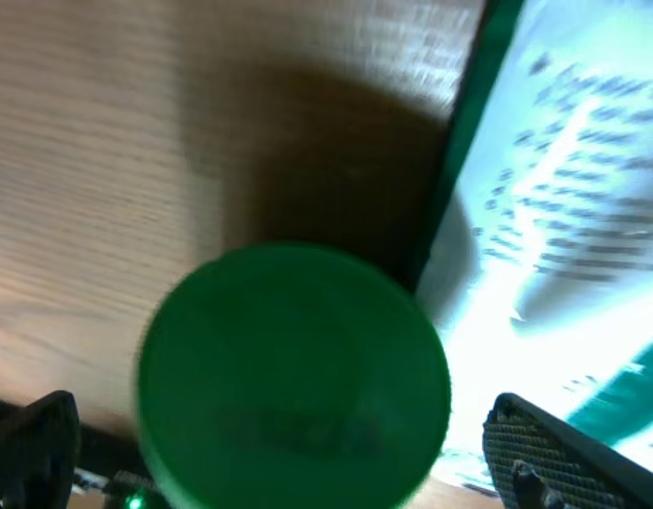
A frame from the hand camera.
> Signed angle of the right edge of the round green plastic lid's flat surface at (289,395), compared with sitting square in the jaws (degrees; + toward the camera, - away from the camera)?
-1
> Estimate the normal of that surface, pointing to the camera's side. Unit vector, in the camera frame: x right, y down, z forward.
[0.13, -0.37, -0.92]
